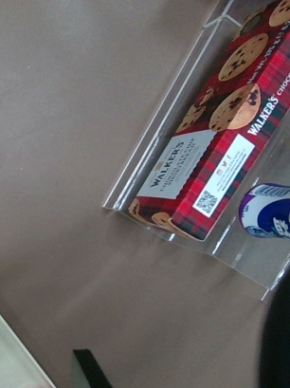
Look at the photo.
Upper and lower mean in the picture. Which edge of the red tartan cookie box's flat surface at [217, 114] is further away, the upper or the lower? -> upper
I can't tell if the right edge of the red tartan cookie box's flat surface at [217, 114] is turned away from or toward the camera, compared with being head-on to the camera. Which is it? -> toward
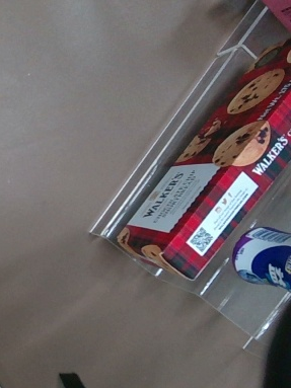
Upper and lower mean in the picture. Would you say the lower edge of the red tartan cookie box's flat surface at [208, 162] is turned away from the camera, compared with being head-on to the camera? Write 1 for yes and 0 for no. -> 0
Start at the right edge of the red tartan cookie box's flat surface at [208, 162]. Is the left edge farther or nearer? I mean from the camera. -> farther
